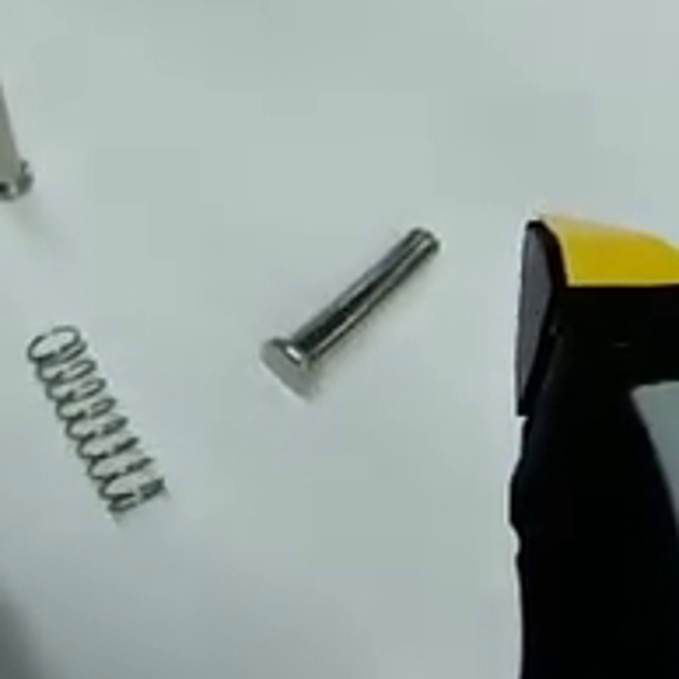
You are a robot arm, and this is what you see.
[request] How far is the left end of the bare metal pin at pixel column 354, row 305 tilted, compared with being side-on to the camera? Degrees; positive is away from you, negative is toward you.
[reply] -26
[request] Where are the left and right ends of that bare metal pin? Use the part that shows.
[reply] column 276, row 374 and column 428, row 233
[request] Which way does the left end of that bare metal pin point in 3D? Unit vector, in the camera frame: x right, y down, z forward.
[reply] (-0.67, 0.64, -0.38)
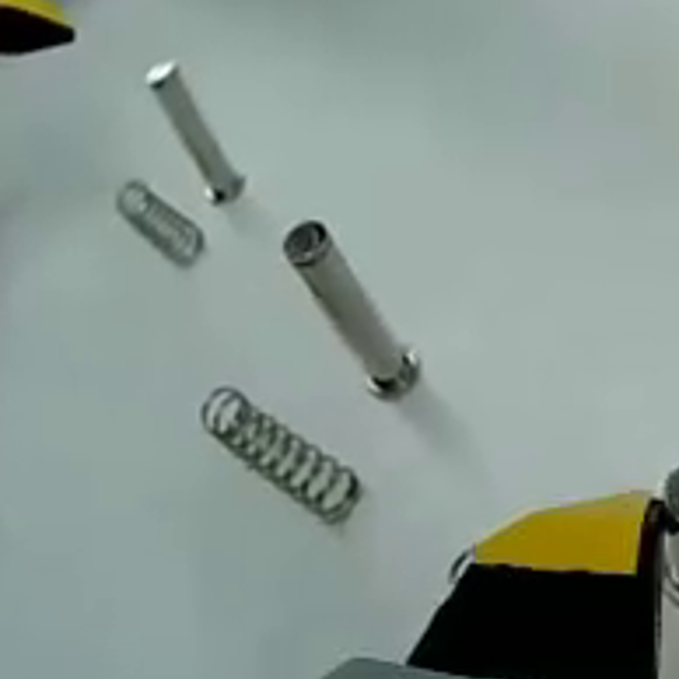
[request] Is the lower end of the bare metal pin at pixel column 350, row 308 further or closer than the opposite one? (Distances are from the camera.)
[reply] further
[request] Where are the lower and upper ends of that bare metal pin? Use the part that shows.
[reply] column 407, row 389 and column 296, row 225
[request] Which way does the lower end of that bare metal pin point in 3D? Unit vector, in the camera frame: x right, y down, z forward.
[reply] (0.42, 0.55, 0.72)
